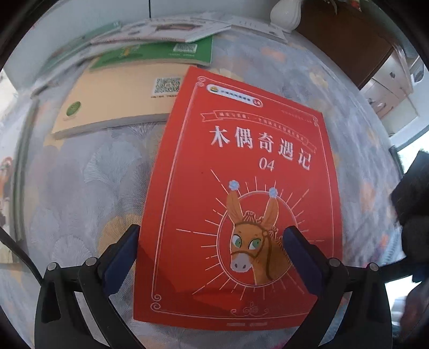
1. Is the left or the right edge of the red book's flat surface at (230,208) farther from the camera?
Right
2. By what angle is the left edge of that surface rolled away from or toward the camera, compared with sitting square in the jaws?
Toward by 9 degrees
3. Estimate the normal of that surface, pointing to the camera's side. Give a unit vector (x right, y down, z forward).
[0.18, -0.32, -0.93]
